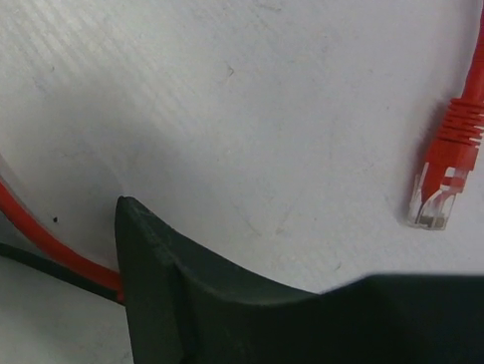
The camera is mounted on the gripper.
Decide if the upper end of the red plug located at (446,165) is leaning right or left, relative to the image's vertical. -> right
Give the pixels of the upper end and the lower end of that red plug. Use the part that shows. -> (474,99) and (421,227)
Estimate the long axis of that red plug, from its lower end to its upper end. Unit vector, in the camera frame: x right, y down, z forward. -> (0.25, -0.94, -0.23)
